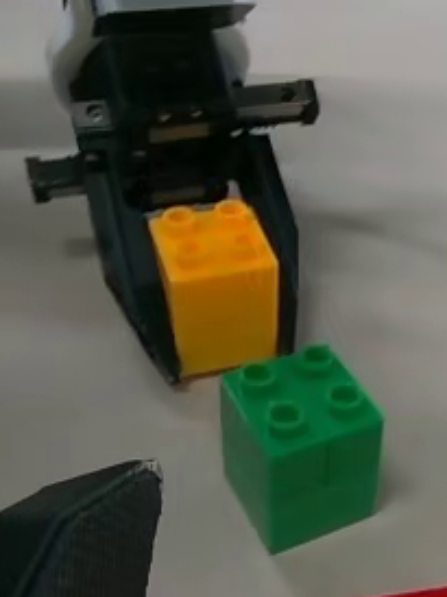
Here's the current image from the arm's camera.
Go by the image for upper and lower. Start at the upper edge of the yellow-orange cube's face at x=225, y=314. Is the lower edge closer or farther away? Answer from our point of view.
Farther away
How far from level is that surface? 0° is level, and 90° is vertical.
89 degrees
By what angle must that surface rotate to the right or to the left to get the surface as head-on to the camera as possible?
Turn it 17 degrees to the left
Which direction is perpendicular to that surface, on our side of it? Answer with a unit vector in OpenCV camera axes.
(0.23, 0.58, -0.78)
